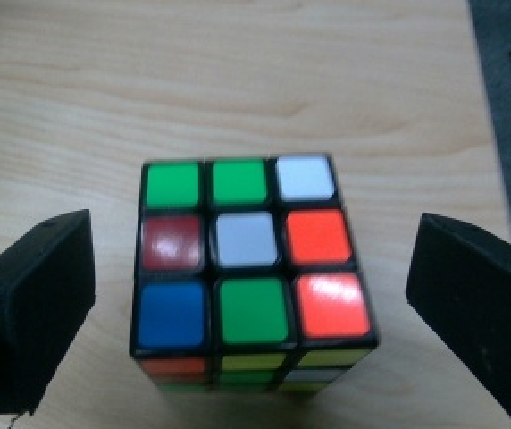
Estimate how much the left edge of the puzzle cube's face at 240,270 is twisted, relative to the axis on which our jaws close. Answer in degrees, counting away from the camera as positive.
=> 2
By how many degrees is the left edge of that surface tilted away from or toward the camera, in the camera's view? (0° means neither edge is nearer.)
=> toward the camera by 3°
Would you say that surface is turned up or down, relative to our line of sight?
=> up
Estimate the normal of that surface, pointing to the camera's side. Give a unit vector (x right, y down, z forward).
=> x=0.07, y=-0.53, z=-0.84
